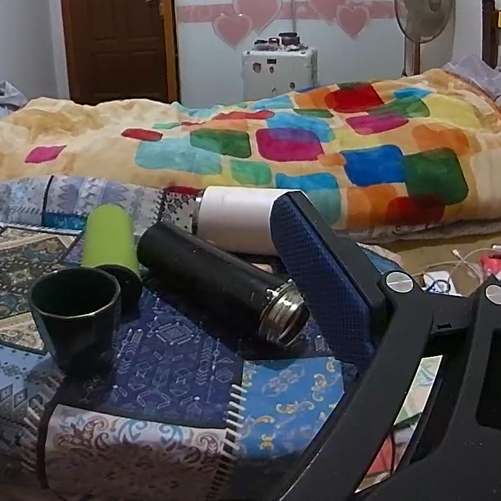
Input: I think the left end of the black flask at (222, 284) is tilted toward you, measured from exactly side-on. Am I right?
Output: No.
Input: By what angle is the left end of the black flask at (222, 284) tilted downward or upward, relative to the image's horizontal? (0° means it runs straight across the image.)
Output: Upward by 32 degrees.
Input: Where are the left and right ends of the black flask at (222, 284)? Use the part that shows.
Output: (144, 232) and (302, 332)
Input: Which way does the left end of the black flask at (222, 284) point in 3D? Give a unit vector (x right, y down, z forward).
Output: [-0.74, -0.41, 0.53]
